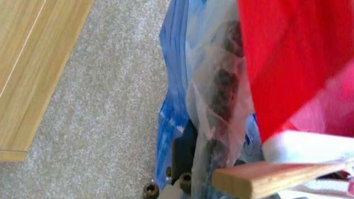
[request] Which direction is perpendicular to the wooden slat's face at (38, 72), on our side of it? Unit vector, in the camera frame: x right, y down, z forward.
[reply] (0.89, 0.42, -0.14)
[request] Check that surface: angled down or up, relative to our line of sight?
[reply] down
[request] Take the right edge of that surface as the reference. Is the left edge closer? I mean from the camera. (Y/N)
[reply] Y
